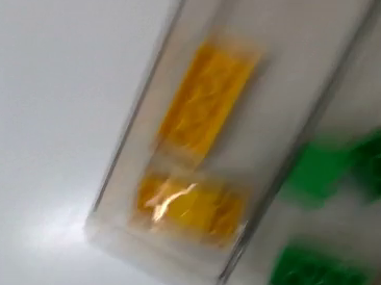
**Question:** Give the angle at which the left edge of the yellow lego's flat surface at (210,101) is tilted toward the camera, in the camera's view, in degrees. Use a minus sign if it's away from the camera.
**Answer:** -11

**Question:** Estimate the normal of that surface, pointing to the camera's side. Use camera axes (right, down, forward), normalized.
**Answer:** x=-0.24, y=-0.04, z=-0.97

